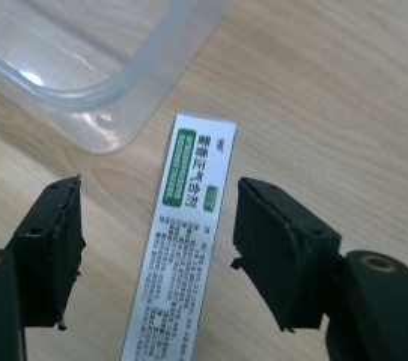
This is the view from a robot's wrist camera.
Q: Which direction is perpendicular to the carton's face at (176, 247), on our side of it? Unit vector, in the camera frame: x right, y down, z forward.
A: [0.15, -0.19, -0.97]
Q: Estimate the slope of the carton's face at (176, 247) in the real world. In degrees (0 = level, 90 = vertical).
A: 1°
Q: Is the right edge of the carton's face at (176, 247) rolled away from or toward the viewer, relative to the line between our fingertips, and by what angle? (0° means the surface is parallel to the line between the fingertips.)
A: Toward by 4°
